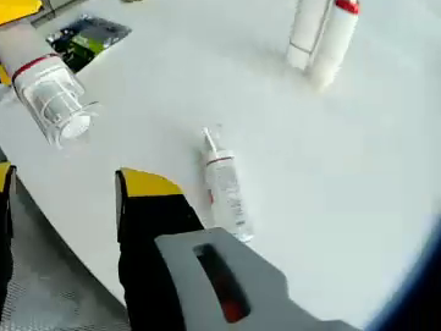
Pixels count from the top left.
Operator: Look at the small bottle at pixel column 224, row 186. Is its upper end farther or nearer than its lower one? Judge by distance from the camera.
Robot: Farther.
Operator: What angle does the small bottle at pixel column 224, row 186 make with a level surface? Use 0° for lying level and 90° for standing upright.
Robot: 2 degrees.
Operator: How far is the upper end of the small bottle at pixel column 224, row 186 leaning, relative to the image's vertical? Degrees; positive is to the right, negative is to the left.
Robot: -15
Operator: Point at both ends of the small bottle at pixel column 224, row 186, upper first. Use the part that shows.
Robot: column 206, row 128 and column 237, row 245
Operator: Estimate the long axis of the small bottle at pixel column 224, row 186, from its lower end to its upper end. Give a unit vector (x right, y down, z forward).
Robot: x=-0.32, y=-0.86, z=0.41
